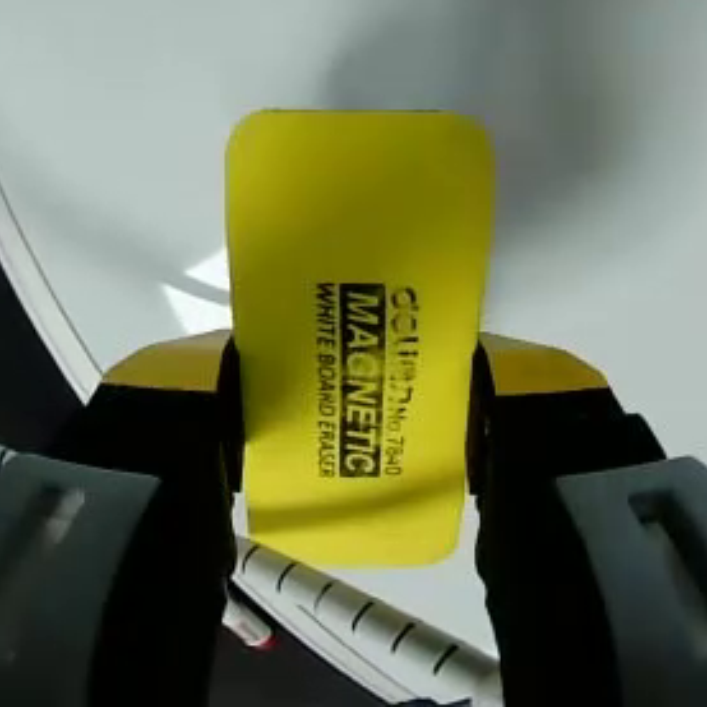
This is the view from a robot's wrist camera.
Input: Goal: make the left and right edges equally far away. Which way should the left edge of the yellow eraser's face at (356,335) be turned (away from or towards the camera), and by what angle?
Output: Turn it 1 deg away from the camera
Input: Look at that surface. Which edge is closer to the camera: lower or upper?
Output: Upper
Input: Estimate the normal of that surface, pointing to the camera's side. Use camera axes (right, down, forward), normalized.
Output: [0.01, 0.39, -0.92]
